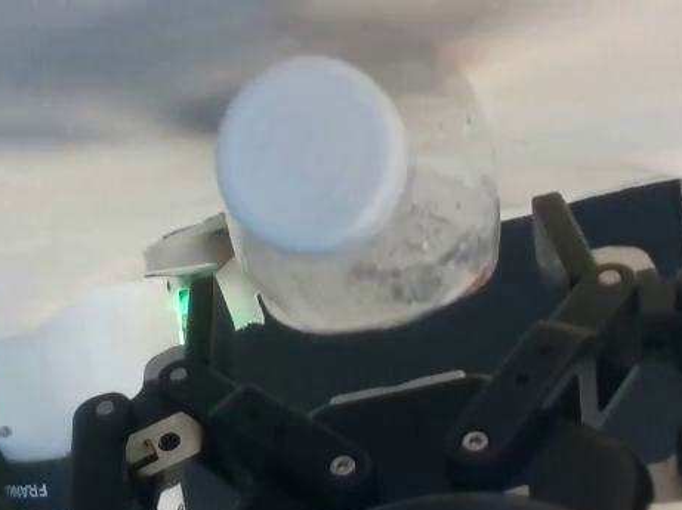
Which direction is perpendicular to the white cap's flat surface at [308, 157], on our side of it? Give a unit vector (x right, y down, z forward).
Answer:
x=-0.10, y=-0.11, z=-0.99
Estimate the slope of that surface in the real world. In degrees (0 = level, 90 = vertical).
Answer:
87°
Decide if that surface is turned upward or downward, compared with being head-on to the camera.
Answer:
upward
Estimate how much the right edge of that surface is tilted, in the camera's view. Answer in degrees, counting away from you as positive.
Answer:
-8
